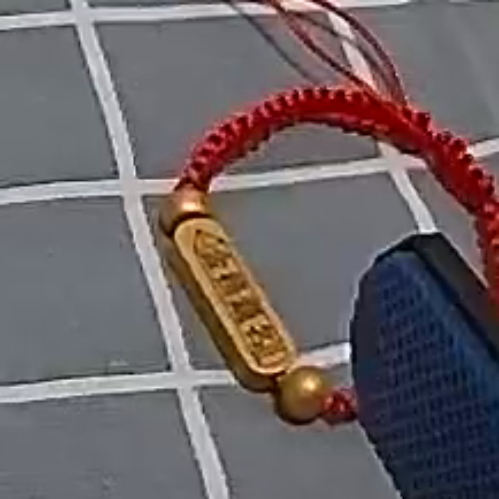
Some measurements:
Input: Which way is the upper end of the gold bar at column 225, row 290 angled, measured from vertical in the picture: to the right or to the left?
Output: To the left.
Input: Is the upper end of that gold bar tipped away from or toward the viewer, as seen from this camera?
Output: Away from the viewer.
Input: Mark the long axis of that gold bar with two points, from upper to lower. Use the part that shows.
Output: column 169, row 197 and column 279, row 384
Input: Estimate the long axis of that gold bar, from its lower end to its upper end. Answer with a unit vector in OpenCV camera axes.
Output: (-0.49, -0.78, 0.38)
